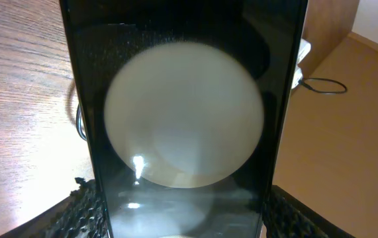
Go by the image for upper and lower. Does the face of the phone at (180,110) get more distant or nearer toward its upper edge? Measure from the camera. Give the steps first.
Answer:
Normal (right, down, forward): [0.02, 0.35, -0.94]
Result: Nearer
